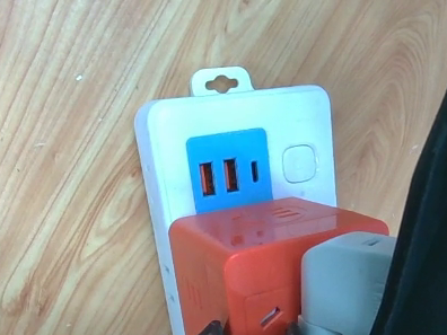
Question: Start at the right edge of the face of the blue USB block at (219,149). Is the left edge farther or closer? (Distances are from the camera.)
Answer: Closer

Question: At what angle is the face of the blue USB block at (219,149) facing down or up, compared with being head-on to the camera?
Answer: 2 degrees up

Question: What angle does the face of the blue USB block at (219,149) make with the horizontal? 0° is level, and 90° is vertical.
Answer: 4 degrees

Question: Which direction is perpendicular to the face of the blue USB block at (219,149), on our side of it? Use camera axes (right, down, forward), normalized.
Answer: [0.30, 0.01, -0.95]

